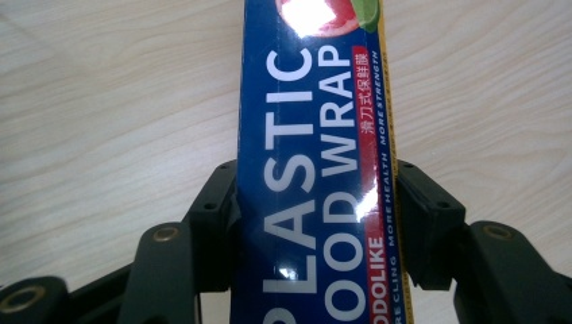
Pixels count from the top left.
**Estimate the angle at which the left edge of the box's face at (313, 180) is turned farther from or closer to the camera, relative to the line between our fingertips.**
farther by 4 deg

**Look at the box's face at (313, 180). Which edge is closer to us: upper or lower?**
lower

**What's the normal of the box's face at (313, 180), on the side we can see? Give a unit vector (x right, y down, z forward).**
[-0.08, -0.27, -0.96]

